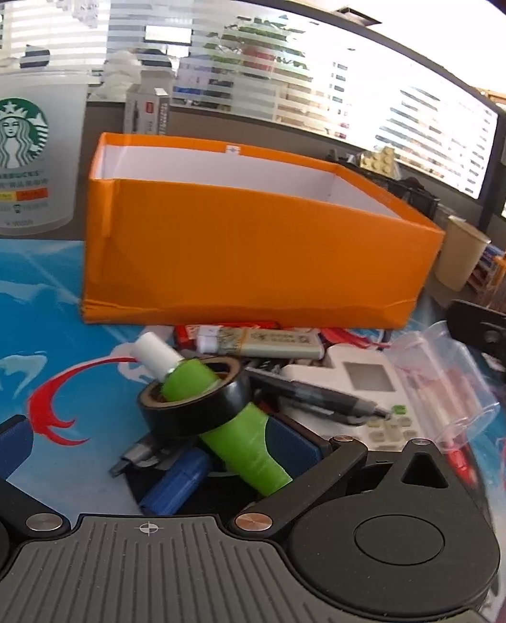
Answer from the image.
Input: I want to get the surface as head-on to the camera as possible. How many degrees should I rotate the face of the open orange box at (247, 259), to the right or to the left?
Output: Turn it 19 degrees left
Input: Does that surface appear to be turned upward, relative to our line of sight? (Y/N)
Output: N
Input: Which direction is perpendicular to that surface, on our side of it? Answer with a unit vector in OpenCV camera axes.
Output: (0.28, 0.58, -0.76)
